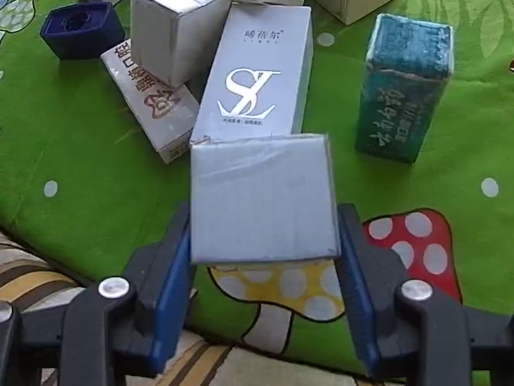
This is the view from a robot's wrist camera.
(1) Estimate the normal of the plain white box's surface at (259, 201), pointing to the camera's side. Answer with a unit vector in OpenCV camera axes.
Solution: (-0.08, -0.24, -0.97)
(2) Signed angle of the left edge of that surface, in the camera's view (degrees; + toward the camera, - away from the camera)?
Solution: -4
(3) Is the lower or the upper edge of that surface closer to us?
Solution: the lower edge
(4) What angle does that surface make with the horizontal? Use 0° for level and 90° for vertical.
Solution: 7°
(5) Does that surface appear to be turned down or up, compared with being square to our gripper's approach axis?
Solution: up
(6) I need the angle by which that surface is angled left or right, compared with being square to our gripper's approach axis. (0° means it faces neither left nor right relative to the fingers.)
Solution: left by 4°
